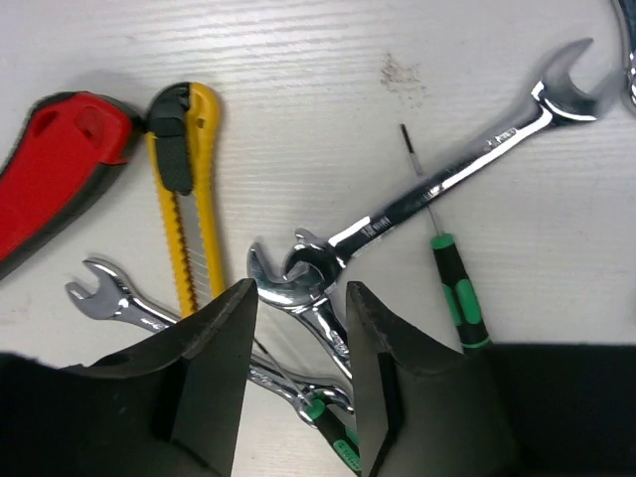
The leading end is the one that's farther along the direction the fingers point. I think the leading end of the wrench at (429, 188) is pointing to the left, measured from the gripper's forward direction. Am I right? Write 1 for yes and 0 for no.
0
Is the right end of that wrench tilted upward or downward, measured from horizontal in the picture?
Up
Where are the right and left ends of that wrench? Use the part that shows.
(615, 63) and (288, 283)
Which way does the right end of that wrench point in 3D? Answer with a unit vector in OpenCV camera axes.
(0.80, -0.55, -0.24)
